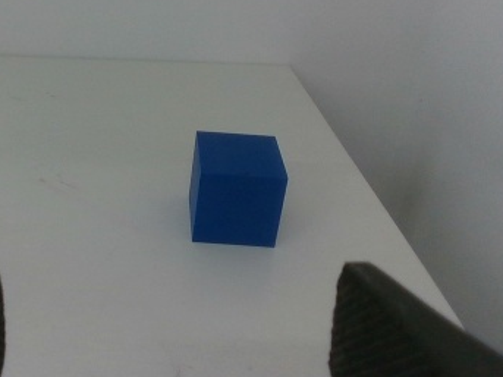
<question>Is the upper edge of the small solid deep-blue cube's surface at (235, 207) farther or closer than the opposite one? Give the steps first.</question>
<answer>Normal (right, down, forward): (0.10, 0.59, -0.80)
Result: closer</answer>
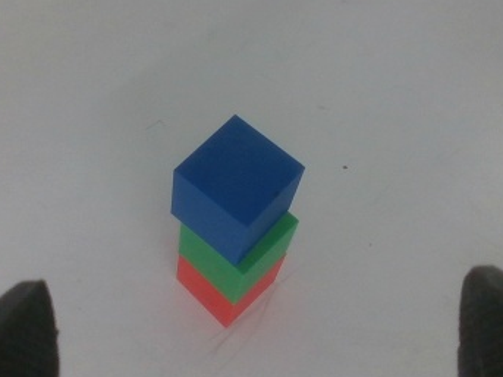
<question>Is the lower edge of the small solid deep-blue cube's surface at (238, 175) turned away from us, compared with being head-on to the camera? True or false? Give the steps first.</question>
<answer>Normal (right, down, forward): (0.08, -0.44, -0.89)
Result: false</answer>
